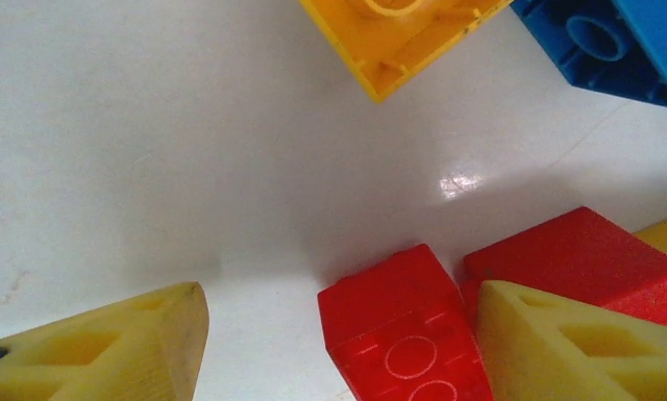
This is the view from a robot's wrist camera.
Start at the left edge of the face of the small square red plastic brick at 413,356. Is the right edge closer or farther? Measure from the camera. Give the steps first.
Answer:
Normal (right, down, forward): (0.18, 0.42, -0.89)
Result: Farther
